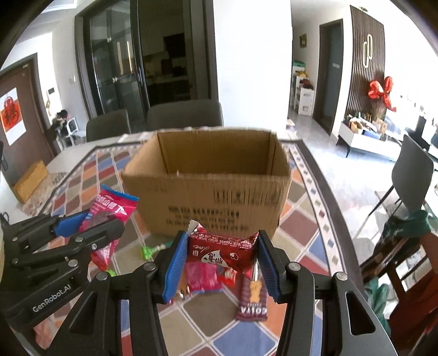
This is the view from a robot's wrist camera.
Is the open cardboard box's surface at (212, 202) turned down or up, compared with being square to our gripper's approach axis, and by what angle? 28° down
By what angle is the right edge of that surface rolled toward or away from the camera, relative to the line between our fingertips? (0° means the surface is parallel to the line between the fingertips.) 6° toward the camera
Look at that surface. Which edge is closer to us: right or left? the right edge
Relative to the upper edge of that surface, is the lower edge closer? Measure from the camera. no
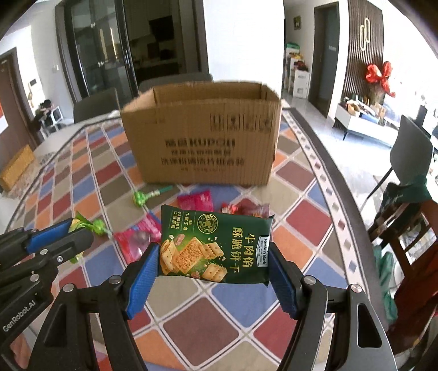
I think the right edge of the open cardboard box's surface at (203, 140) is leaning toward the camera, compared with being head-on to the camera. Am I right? yes
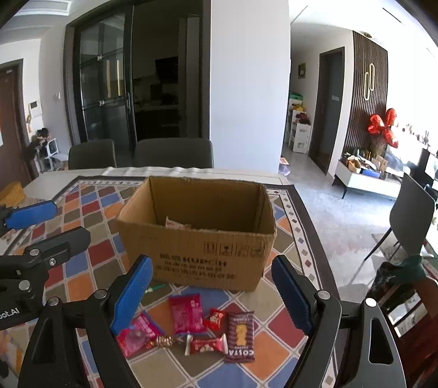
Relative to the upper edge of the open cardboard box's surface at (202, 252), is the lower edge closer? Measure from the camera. no
